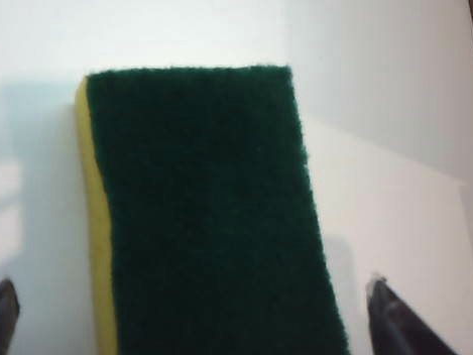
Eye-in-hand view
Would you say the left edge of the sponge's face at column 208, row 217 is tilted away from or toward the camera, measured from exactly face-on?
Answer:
toward
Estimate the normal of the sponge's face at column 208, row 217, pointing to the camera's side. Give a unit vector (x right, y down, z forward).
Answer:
x=0.44, y=-0.12, z=-0.89
